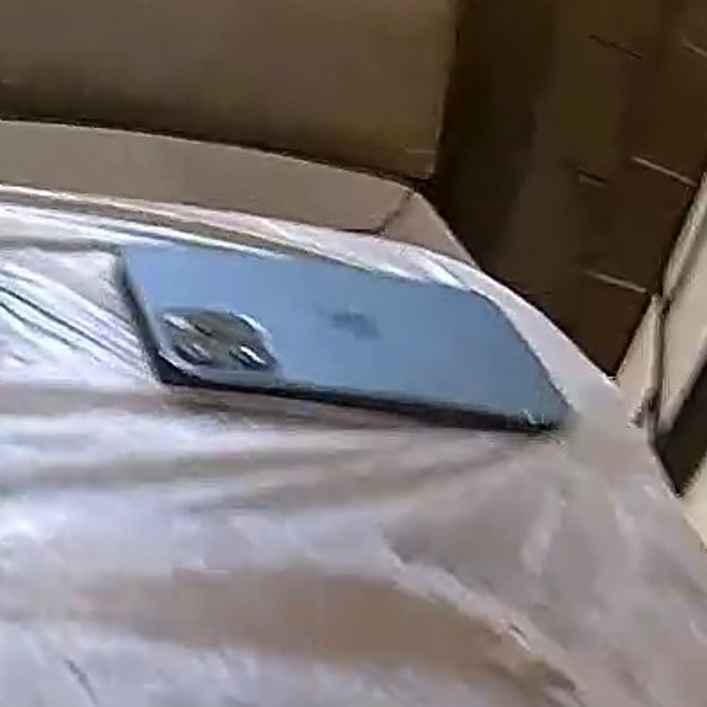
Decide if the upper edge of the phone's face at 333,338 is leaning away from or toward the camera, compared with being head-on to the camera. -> away
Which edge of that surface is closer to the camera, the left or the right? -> left
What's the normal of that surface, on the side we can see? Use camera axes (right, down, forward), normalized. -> [0.32, -0.82, -0.48]
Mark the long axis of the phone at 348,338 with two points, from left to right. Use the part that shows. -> 118,299 and 572,392
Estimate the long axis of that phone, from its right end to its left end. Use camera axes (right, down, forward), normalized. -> [-0.91, -0.14, -0.38]
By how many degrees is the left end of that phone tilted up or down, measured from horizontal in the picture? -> 12° up
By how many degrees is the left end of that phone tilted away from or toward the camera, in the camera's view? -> 23° toward
